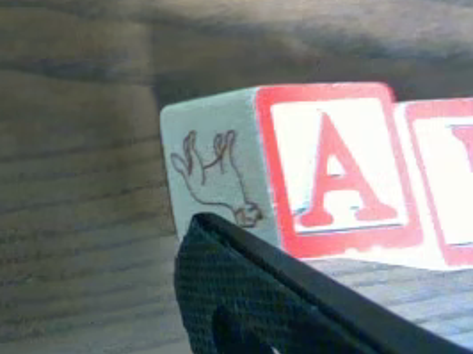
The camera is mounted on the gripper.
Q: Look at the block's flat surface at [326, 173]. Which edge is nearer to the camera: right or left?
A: left
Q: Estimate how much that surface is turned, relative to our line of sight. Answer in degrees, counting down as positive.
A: -4
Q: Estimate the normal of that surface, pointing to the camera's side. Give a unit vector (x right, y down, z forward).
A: [0.60, -0.03, -0.80]
